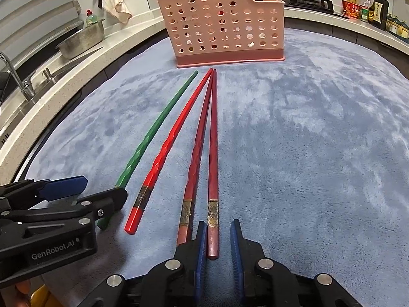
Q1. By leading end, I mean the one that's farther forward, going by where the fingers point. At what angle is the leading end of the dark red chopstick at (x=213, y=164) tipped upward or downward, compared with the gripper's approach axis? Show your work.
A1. Ends: upper (x=214, y=69); lower (x=213, y=259)
Axis, lower to upper (right, down, forward): [0.04, -0.74, 0.67]
Fingers: [0.08, -0.12, 0.99]
Result: upward by 41 deg

